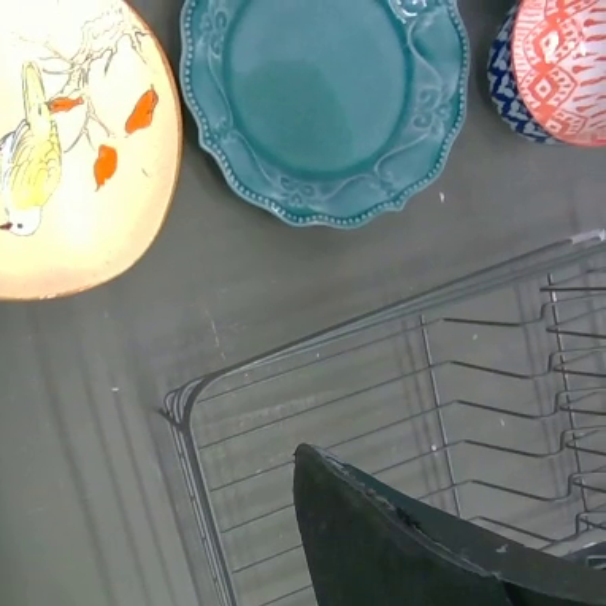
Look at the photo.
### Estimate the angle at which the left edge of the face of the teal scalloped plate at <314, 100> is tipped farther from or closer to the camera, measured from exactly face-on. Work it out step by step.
Normal (right, down, forward): x=0.47, y=-0.05, z=-0.88
Result: 29° closer

